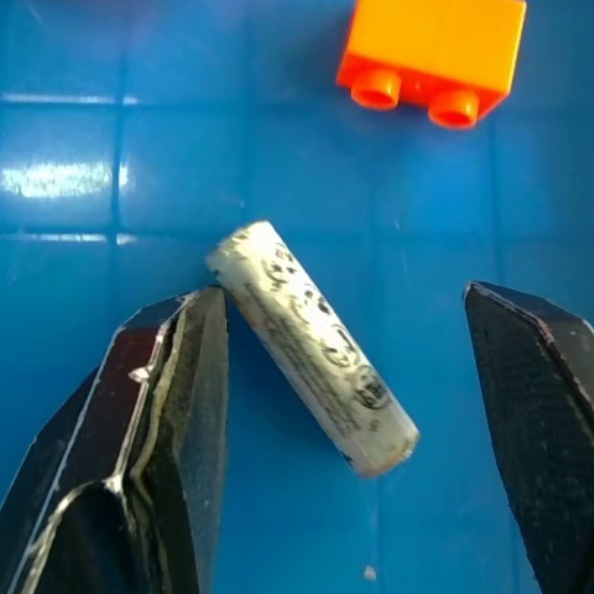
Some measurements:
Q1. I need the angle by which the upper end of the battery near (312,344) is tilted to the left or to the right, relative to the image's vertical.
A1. To the left by 35 degrees.

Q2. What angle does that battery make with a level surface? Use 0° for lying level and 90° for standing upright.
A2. 1 degree.

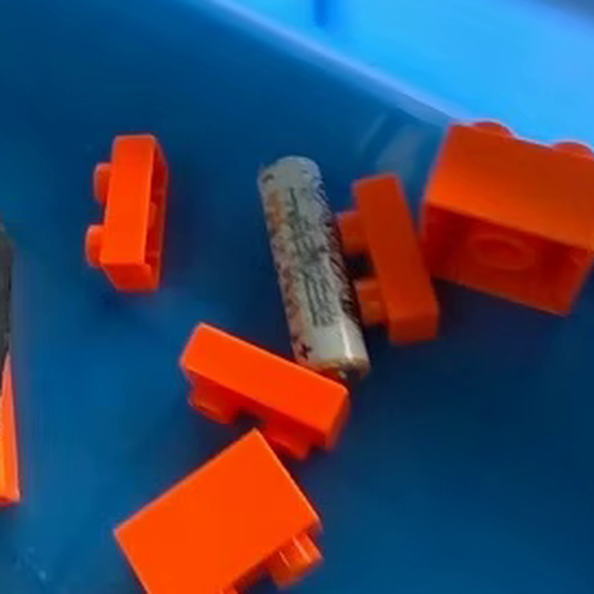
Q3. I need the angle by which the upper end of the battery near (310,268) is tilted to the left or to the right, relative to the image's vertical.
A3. To the left by 15 degrees.

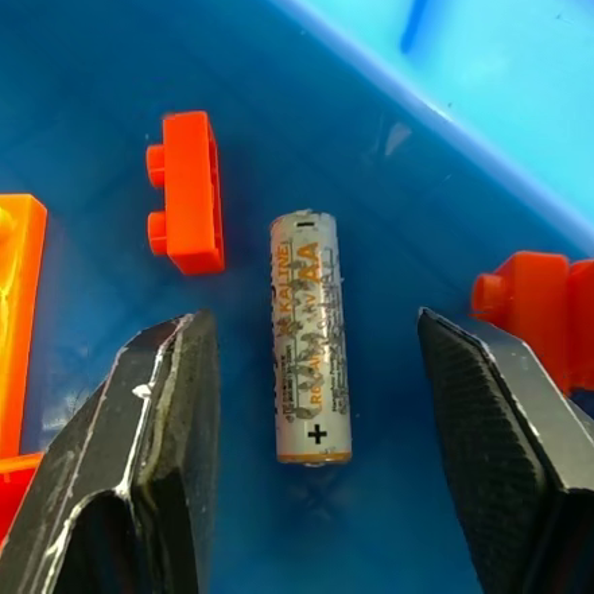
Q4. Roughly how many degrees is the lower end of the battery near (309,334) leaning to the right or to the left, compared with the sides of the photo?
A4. To the right by 2 degrees.

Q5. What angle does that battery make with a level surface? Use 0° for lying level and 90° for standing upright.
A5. 1 degree.

